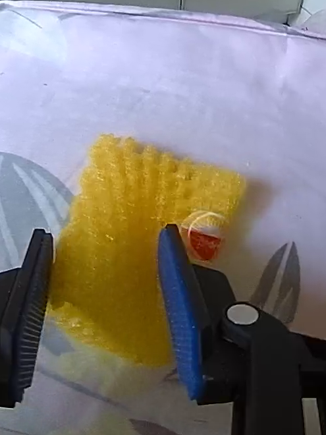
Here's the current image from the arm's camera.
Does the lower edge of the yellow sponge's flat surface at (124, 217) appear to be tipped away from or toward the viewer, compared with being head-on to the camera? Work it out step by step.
Normal (right, down, forward): x=0.06, y=-0.47, z=-0.88
Result: Toward the viewer
